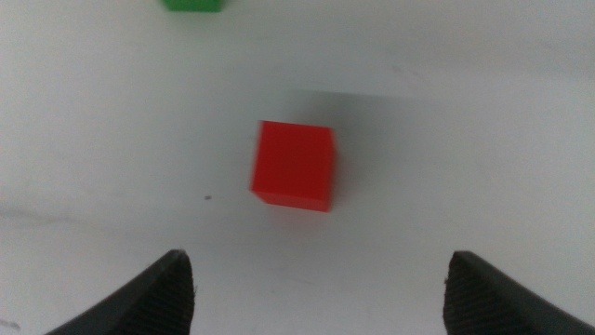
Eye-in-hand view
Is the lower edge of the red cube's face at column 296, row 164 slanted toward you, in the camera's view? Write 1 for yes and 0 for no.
1

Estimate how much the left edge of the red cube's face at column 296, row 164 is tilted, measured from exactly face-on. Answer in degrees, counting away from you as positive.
7

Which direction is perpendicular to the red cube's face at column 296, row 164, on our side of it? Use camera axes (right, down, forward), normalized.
(-0.11, -0.23, -0.97)

